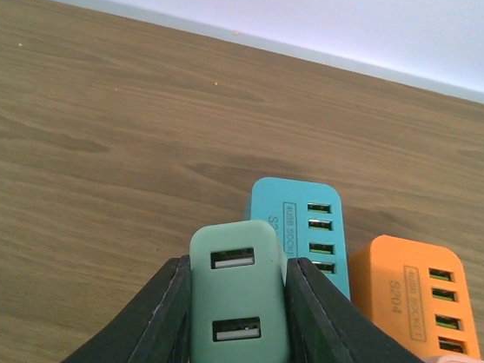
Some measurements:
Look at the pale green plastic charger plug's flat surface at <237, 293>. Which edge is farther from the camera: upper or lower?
the upper edge
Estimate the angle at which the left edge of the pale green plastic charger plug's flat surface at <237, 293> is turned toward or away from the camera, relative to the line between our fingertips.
away from the camera by 9 deg
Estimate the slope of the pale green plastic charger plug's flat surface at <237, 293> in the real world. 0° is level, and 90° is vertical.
17 deg
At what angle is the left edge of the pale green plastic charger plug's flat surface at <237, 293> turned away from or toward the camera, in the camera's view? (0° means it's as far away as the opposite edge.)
away from the camera by 10 deg
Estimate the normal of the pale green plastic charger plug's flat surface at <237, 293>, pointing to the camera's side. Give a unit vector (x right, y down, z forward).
(-0.16, -0.43, -0.89)
